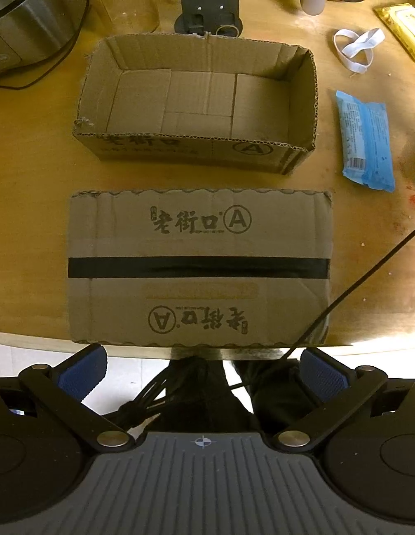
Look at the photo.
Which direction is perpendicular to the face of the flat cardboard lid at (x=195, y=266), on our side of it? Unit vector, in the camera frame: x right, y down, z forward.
(0.00, 0.02, -1.00)
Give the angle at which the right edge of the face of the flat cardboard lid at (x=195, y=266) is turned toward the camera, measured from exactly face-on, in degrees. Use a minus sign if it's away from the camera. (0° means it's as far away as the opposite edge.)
2
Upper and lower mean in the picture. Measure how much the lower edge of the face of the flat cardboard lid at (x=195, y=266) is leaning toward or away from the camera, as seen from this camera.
1 degree away
